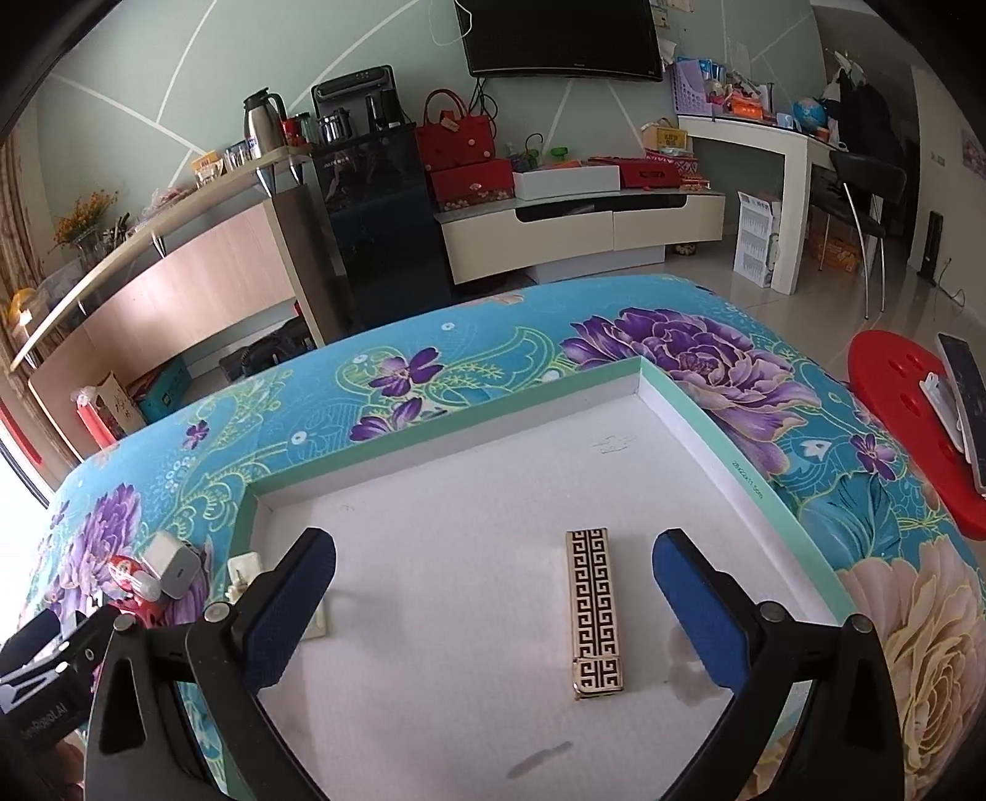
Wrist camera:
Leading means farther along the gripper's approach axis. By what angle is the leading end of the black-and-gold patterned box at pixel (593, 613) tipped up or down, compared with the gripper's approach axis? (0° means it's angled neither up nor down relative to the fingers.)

28° up.

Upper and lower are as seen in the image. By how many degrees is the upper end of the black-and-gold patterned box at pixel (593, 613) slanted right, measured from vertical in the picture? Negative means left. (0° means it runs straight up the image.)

-5

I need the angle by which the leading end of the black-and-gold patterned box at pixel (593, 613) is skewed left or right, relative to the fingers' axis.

2° right.

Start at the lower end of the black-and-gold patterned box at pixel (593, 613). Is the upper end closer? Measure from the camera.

Nope.

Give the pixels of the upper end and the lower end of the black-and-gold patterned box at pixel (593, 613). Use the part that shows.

(584, 529) and (600, 696)

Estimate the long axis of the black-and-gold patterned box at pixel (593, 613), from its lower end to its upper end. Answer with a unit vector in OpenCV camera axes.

[0.03, -0.63, 0.77]

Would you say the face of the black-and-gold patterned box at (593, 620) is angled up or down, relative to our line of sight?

Up.

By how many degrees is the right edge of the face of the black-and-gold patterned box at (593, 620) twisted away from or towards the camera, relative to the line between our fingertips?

10° towards.

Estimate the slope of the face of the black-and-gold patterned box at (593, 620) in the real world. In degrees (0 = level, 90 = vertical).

2°.

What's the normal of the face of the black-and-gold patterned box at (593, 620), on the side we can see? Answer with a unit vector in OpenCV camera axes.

[-0.16, -0.77, -0.62]

